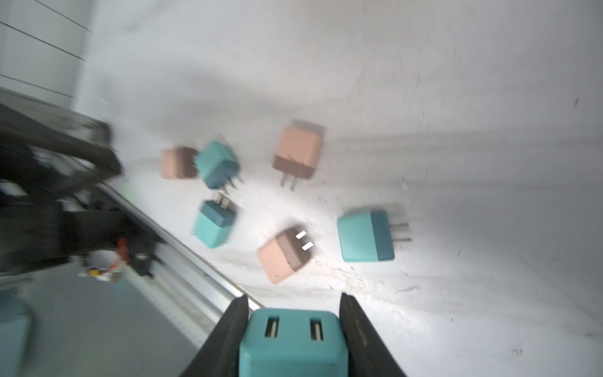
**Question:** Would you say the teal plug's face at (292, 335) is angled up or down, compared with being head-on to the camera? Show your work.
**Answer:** Normal (right, down, forward): [0.04, -0.99, -0.15]
Result: up

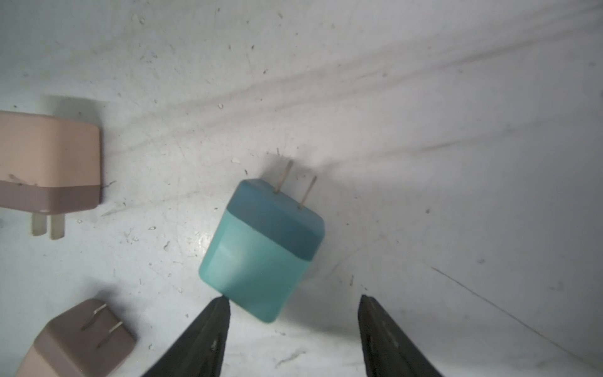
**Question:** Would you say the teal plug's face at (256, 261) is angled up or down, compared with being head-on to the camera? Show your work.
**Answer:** Normal (right, down, forward): [-0.03, 0.08, -1.00]
Result: down

